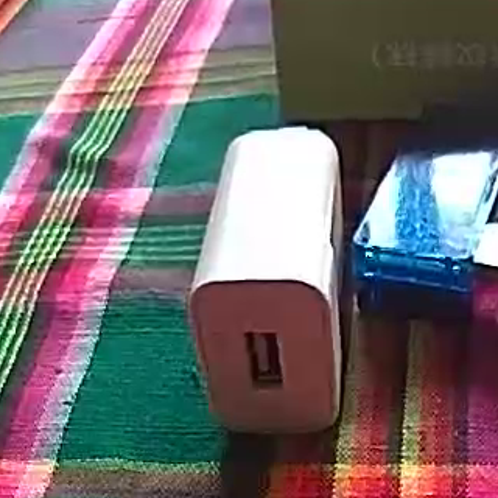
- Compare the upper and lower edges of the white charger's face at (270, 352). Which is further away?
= Lower
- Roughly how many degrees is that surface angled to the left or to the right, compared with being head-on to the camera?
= 6° left
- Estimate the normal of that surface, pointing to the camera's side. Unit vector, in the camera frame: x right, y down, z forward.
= [-0.10, 0.60, -0.79]
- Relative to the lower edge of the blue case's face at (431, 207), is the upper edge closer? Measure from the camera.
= Nope
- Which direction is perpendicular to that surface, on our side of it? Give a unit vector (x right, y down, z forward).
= [-0.12, -0.78, -0.62]
